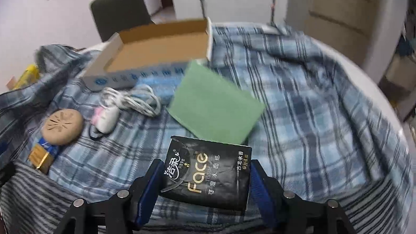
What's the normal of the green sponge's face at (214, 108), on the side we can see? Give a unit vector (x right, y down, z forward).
x=-0.48, y=0.10, z=-0.87
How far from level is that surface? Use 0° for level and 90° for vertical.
48 degrees
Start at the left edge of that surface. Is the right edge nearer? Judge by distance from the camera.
yes
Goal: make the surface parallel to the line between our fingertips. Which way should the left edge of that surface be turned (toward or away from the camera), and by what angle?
turn it 30 degrees toward the camera
